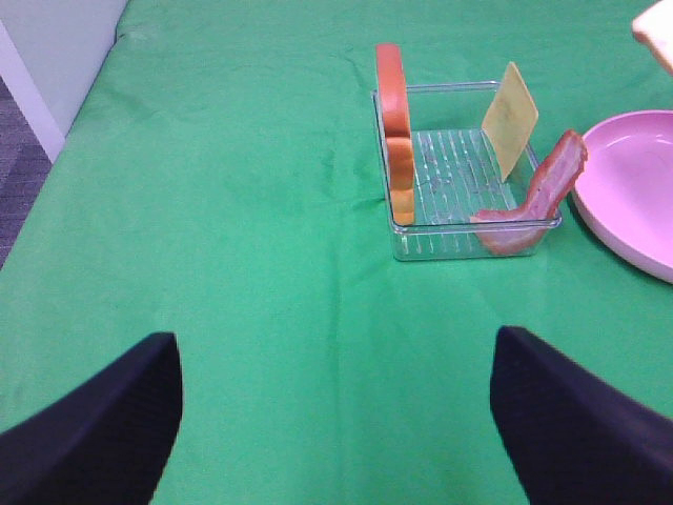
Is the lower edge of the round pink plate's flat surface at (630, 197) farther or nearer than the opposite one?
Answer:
Nearer
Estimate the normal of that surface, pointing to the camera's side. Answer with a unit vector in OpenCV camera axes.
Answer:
(0.00, -0.60, -0.80)
